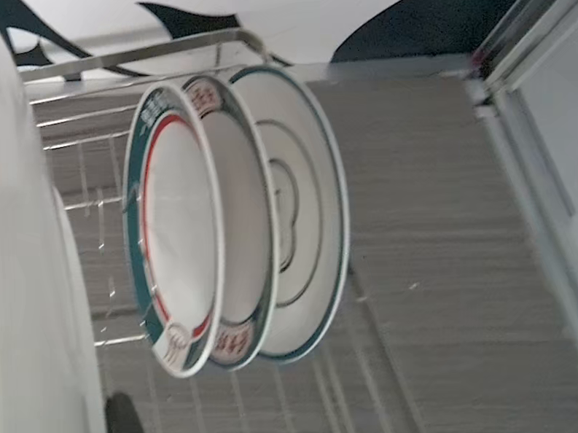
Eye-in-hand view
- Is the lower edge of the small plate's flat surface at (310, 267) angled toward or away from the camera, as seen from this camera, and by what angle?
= 7 deg toward
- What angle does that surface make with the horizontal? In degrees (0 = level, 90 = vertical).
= 70 deg
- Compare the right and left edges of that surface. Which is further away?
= left
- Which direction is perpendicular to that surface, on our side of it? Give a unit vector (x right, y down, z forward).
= (-0.84, -0.10, -0.53)
